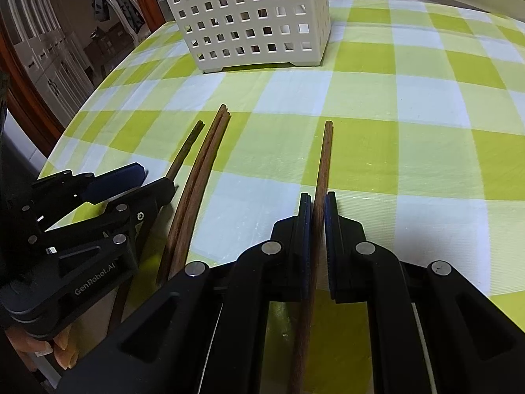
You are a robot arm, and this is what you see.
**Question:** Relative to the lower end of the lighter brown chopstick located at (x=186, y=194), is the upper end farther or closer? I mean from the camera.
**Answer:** farther

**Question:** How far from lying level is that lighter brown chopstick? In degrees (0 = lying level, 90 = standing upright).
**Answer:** 1 degree

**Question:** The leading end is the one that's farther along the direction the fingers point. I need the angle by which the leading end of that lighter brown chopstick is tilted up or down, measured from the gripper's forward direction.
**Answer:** up by 38 degrees

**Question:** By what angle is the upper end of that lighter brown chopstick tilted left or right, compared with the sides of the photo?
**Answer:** right by 19 degrees

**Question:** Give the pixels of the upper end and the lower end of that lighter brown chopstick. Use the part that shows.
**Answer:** (x=224, y=104) and (x=160, y=287)

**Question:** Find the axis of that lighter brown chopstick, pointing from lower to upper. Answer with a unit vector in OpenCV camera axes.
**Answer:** x=0.22, y=-0.90, z=0.37

